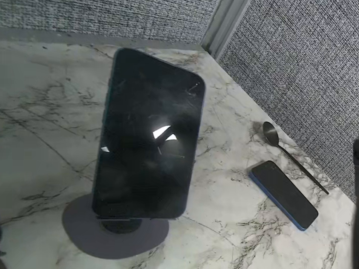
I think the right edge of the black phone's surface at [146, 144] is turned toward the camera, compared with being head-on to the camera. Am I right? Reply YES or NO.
NO

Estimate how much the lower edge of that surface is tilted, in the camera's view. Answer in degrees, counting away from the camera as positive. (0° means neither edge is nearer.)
4

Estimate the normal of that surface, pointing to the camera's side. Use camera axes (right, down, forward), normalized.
[0.22, 0.05, -0.98]

